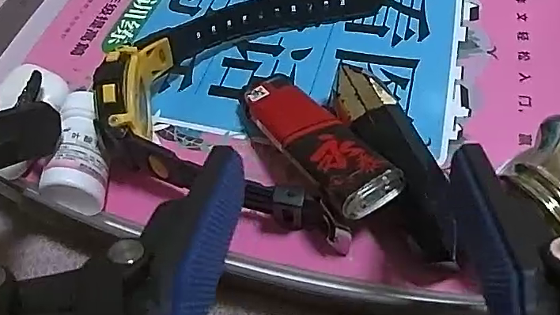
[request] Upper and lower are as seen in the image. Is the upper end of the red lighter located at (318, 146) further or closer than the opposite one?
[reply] Further.
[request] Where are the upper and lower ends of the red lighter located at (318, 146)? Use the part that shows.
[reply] (255, 80) and (384, 210)
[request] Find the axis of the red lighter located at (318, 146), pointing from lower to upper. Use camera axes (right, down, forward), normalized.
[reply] [-0.44, -0.53, 0.72]
